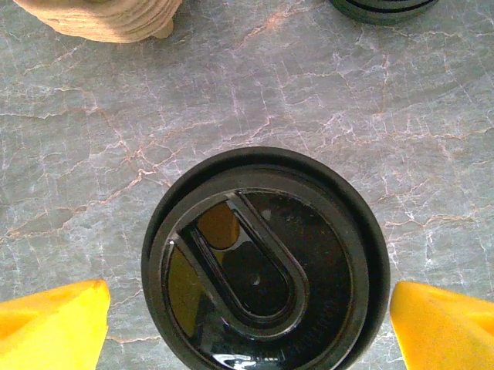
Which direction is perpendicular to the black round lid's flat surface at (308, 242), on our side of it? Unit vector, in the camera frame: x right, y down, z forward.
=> [-0.20, 0.05, -0.98]
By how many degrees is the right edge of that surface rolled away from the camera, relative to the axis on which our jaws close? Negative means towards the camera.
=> -11
